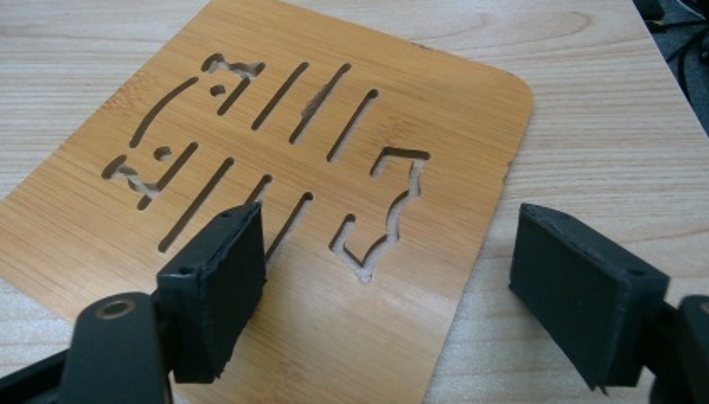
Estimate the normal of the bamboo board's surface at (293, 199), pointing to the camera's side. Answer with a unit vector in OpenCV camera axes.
(-0.04, -0.45, -0.89)

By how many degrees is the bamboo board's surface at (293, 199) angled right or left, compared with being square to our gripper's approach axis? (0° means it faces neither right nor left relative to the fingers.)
Left by 3 degrees

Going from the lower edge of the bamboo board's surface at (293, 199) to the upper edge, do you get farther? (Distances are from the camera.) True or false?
True

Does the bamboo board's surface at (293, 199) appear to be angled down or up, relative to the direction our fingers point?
Up

